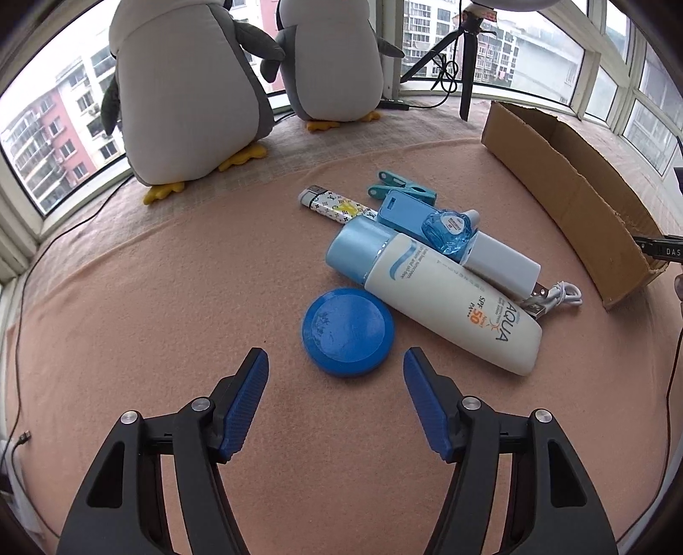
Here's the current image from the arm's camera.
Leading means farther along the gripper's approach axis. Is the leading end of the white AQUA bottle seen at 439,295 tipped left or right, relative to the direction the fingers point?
left
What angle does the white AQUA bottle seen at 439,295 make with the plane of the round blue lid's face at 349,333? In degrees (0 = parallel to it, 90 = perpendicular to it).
1 deg
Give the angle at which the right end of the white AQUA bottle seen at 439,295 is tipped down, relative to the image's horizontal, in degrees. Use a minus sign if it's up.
31
